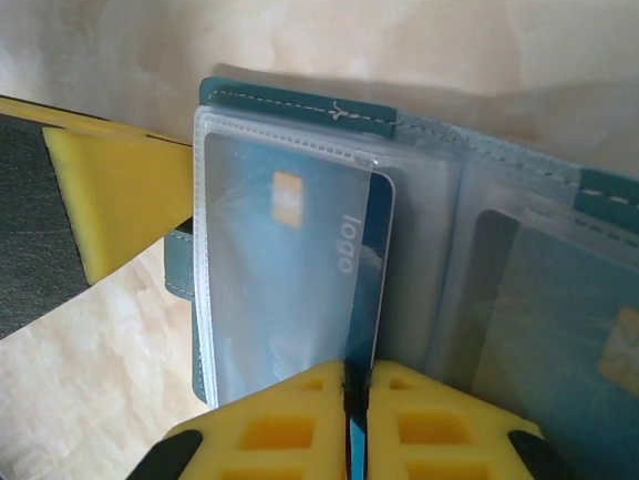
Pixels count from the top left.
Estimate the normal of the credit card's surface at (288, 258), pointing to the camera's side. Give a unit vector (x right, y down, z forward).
(-0.58, 0.25, -0.78)

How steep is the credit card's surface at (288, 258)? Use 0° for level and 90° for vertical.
2 degrees

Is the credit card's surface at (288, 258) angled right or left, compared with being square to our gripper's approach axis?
left

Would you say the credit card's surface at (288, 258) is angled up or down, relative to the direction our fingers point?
up

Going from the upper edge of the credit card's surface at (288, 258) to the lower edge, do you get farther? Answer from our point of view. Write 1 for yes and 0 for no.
1

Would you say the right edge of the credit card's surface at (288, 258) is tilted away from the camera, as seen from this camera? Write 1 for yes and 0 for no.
0

